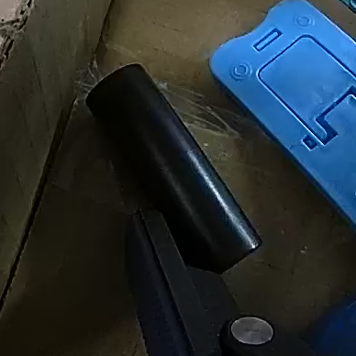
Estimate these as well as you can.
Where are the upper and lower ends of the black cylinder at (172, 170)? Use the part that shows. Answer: (108, 76) and (234, 264)
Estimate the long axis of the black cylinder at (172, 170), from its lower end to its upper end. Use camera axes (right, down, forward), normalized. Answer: [-0.55, -0.82, 0.14]
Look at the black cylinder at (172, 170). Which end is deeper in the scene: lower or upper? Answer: the upper end
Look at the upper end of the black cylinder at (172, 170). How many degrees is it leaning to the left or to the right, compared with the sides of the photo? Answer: to the left by 34 deg
